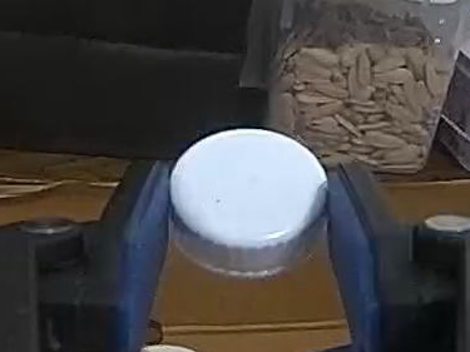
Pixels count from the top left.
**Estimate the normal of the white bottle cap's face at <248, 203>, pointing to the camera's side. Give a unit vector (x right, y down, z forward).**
[0.01, -0.52, -0.85]

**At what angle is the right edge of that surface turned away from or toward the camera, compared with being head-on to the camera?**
2 degrees away from the camera

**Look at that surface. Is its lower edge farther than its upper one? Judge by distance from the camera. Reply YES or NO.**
NO

